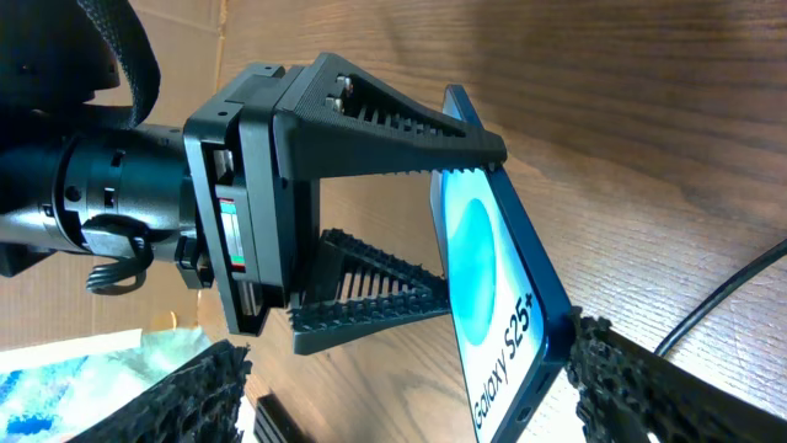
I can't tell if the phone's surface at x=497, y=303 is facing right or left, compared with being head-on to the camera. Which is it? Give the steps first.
Normal (right, down, forward): x=-0.99, y=0.00, z=-0.10
Result: Left.
